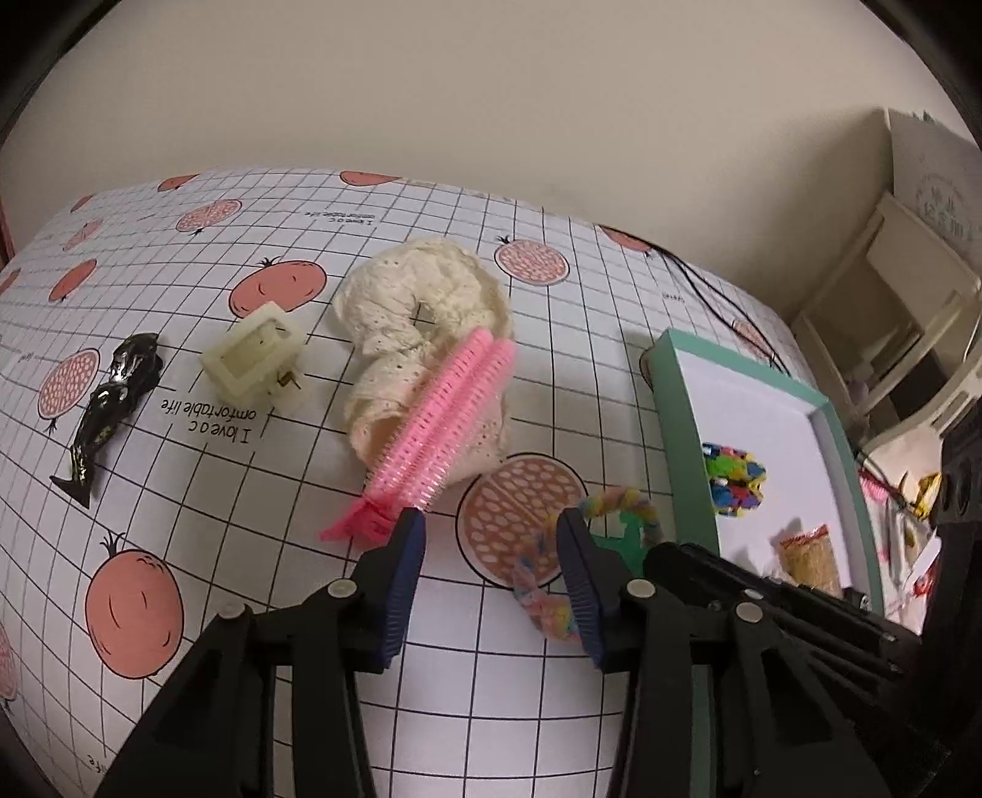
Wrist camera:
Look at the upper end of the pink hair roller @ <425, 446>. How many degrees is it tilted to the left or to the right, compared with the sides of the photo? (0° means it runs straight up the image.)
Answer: to the right by 35 degrees
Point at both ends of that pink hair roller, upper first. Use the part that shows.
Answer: <503, 335> and <349, 558>
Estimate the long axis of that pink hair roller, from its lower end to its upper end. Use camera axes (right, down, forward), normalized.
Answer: [0.53, -0.79, 0.31]
